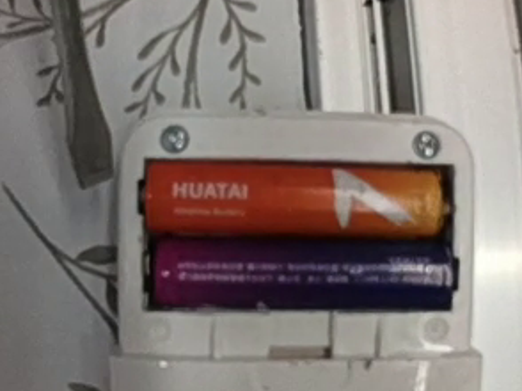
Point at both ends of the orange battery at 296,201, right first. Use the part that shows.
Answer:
448,206 and 144,196
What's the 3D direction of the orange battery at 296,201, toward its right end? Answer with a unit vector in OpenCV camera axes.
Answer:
[1.00, 0.03, 0.05]
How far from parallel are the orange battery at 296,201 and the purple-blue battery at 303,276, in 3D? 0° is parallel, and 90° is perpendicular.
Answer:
2 deg
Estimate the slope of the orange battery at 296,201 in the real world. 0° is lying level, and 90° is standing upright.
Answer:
0 deg
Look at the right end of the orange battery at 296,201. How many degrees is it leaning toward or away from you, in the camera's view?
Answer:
7 deg away
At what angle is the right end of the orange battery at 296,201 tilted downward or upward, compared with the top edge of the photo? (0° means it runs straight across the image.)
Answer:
2 deg down
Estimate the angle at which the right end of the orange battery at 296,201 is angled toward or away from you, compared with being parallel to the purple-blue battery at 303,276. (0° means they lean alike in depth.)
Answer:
2 deg away
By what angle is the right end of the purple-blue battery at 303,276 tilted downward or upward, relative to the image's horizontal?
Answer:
1 deg down
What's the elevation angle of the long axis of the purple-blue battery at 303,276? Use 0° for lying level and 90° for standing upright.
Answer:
2 deg
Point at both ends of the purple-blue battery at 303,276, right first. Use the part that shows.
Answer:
455,279 and 151,271
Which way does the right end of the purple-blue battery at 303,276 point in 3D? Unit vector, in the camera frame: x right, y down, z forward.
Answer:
[1.00, 0.04, 0.02]
